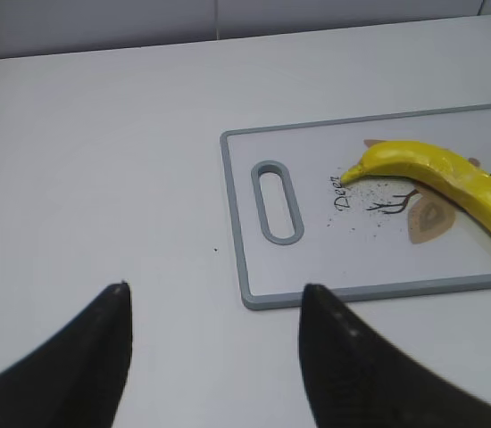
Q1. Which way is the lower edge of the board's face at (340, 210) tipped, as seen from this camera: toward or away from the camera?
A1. toward the camera

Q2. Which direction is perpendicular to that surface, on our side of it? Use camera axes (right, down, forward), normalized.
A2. x=0.01, y=-0.63, z=-0.77

